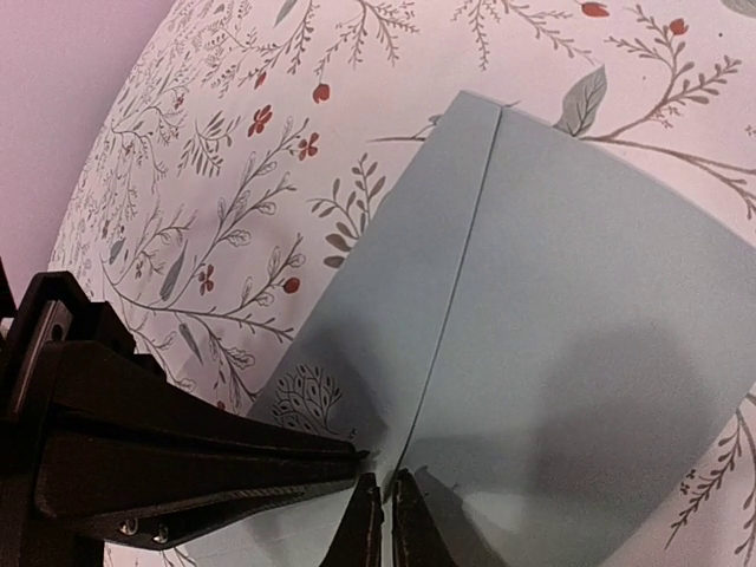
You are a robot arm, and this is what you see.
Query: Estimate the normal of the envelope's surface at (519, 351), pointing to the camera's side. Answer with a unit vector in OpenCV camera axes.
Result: (-0.55, -0.22, -0.80)
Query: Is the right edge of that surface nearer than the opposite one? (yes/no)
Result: Yes
